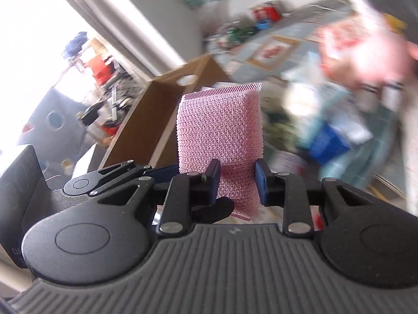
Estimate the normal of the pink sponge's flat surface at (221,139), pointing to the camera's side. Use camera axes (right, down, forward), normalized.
x=-0.33, y=0.14, z=-0.93
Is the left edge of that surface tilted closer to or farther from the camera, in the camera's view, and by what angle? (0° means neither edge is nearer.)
farther from the camera by 16°
